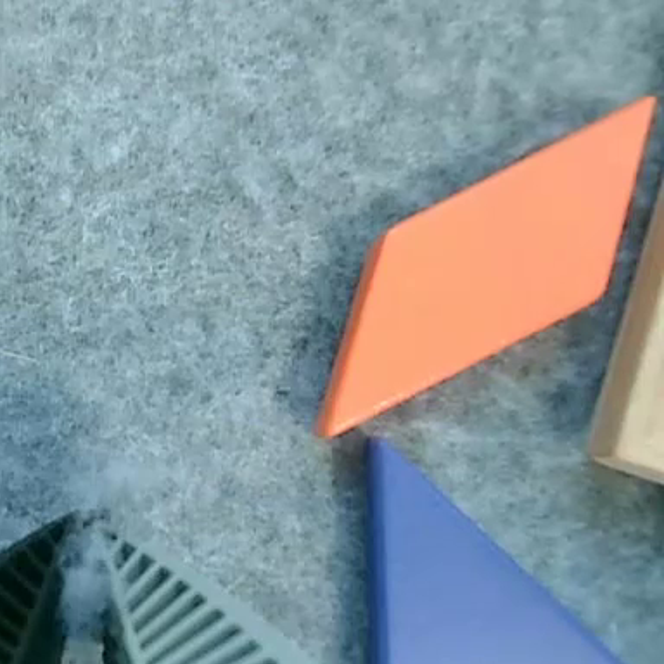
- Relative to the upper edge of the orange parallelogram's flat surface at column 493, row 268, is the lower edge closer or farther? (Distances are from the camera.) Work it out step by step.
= Normal (right, down, forward): x=0.25, y=-0.16, z=-0.96
Result: closer
